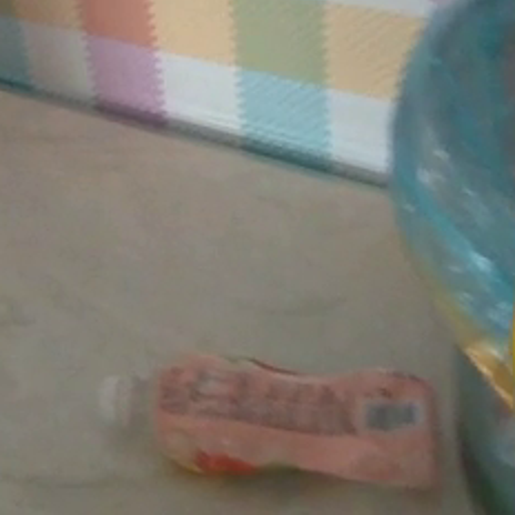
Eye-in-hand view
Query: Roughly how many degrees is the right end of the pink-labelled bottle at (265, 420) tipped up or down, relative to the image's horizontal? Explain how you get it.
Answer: Ends: right (439, 433); left (101, 406)
Result: 4° down
